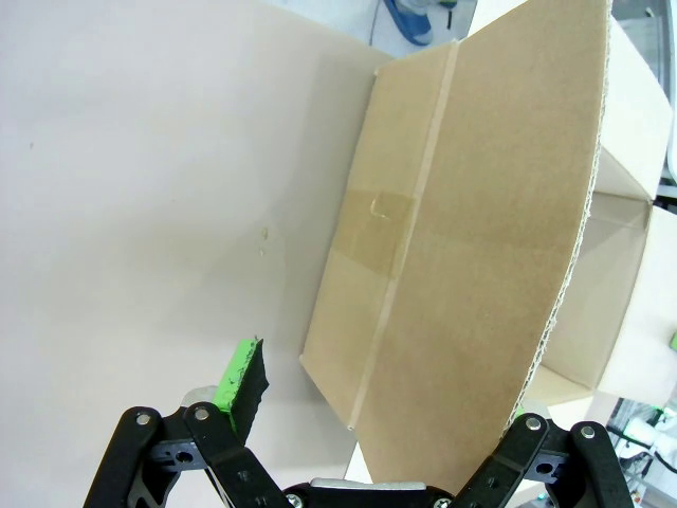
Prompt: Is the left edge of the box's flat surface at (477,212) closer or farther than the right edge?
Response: Farther.

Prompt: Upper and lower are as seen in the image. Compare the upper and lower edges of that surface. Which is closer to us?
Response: The lower edge.

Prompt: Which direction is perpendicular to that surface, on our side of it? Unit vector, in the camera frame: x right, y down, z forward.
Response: (-0.95, -0.18, -0.23)

